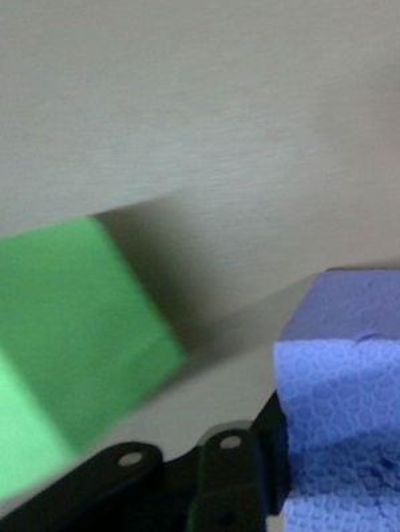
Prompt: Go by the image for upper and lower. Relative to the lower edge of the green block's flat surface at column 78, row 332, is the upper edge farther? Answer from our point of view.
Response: yes

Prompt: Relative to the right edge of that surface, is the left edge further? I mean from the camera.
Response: no

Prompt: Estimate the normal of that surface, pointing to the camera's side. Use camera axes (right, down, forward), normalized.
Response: x=0.76, y=-0.42, z=-0.50

